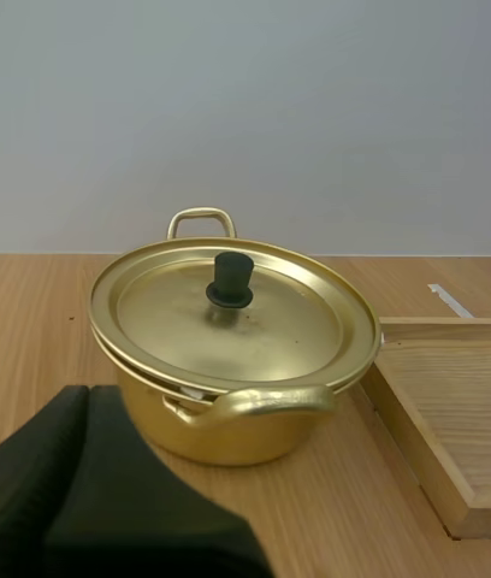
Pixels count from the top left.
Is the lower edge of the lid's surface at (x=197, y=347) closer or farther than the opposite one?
closer
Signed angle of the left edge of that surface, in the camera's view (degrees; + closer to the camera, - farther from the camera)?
7
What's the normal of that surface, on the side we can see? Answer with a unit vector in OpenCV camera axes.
(0.11, -0.88, -0.47)
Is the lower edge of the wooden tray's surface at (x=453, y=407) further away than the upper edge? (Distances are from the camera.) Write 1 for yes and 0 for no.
0
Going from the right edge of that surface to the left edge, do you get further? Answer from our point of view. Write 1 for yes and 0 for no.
0
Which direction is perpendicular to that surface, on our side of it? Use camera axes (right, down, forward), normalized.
(0.13, -0.85, -0.51)
